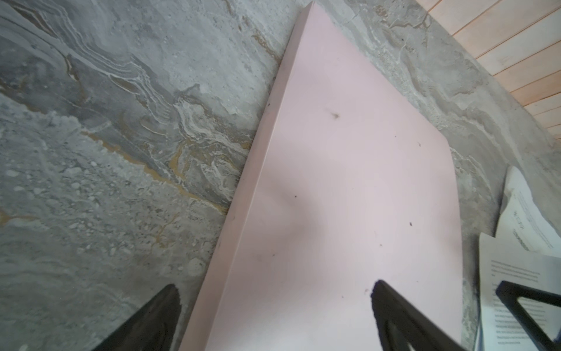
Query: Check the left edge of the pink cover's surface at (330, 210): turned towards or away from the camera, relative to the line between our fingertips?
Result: towards
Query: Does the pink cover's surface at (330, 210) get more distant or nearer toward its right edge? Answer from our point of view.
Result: more distant
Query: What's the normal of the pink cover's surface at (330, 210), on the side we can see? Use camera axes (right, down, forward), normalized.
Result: x=0.45, y=-0.19, z=-0.87
